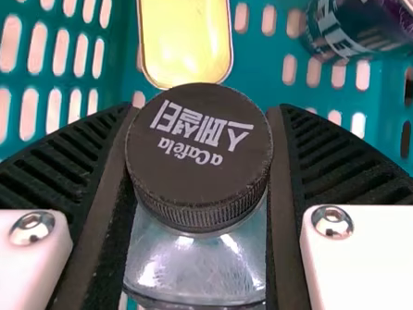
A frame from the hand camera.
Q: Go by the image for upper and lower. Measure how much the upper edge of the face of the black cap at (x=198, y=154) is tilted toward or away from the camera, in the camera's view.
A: away by 30 deg
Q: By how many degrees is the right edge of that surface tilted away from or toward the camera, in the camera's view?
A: toward by 4 deg
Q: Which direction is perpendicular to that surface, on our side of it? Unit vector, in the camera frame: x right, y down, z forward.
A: [-0.05, -0.50, -0.87]
